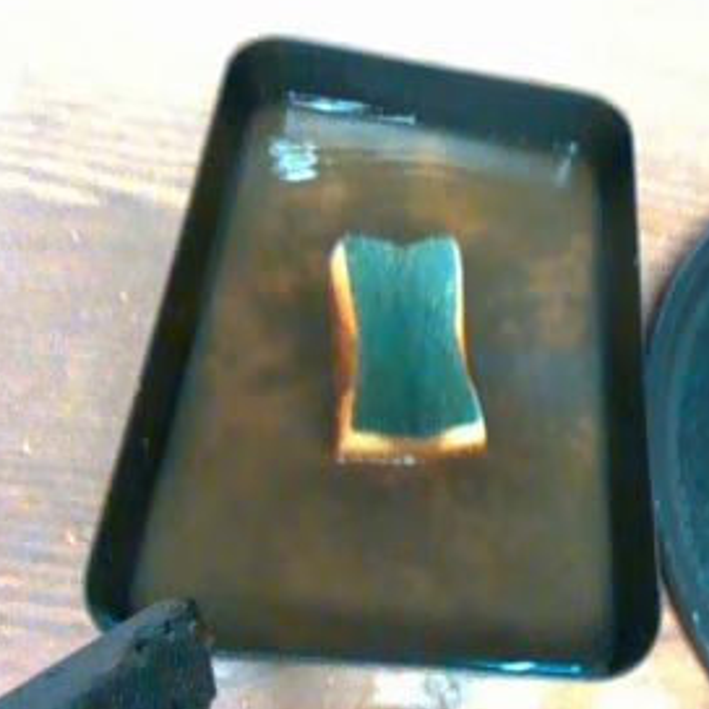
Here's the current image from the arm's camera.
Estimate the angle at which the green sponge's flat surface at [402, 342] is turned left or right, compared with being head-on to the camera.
Right by 6°
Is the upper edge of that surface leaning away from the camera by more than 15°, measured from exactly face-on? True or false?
True
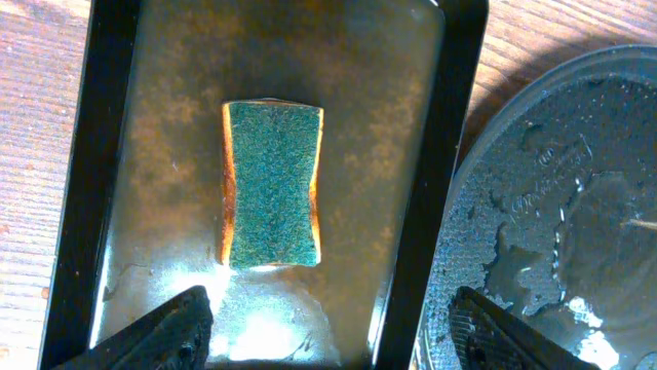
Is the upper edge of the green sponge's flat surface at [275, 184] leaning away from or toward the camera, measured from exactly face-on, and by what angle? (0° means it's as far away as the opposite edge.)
Toward the camera by 6°
